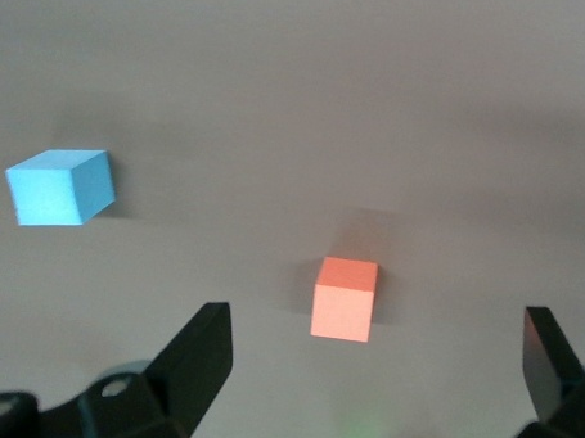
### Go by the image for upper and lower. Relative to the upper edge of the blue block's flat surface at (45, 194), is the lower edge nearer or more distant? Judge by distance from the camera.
More distant

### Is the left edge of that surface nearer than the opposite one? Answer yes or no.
No

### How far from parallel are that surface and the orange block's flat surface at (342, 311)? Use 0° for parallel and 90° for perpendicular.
3°

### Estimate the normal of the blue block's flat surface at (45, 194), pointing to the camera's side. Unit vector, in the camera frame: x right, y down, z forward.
[-0.17, 0.43, -0.88]

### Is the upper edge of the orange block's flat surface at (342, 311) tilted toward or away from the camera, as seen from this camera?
Toward the camera

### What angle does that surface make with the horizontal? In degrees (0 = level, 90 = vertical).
2°

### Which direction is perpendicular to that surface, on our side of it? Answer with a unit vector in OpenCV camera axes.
[-0.22, 0.41, -0.88]

